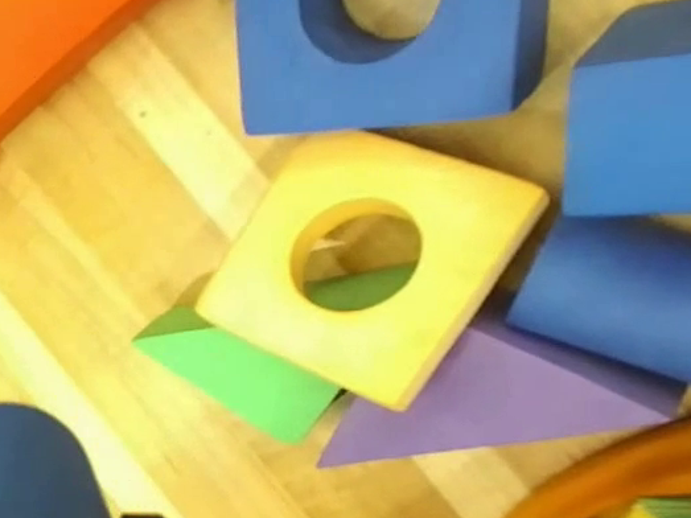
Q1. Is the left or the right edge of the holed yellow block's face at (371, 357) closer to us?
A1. right

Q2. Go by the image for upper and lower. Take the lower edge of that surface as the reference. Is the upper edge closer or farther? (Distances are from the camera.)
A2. farther

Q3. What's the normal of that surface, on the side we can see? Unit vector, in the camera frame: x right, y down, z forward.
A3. x=-0.24, y=-0.29, z=-0.93

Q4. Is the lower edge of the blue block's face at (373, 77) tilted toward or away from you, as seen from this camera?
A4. away

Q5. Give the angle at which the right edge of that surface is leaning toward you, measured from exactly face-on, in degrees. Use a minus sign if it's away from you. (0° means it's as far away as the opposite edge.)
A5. 17

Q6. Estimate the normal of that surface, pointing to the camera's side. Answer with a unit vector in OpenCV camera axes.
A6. x=-0.30, y=0.30, z=-0.90

